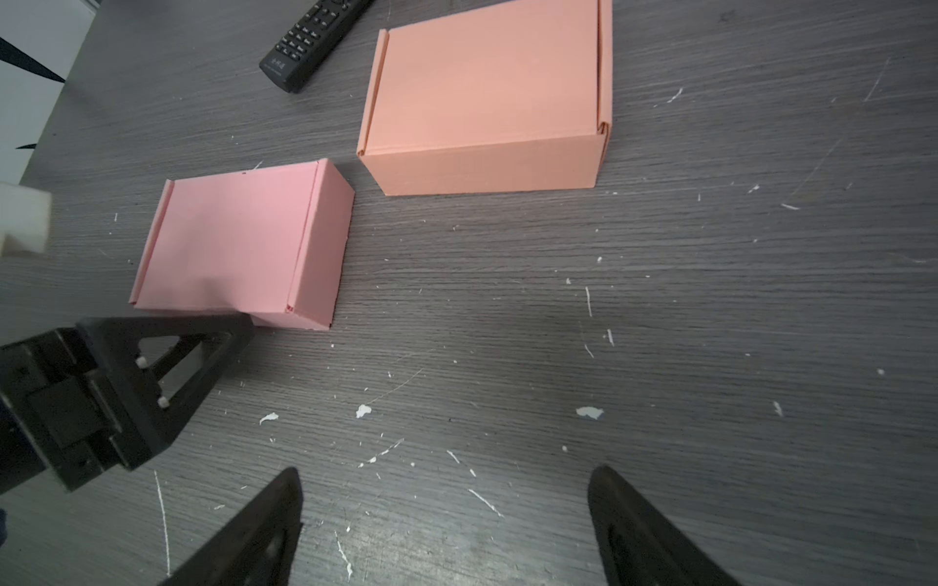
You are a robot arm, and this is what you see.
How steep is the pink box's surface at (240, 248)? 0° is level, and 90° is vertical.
1°
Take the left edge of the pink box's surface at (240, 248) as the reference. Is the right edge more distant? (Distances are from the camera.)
No
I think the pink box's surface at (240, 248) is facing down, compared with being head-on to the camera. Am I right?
No
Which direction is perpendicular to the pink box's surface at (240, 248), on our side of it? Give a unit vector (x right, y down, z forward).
x=-0.22, y=-0.27, z=-0.94
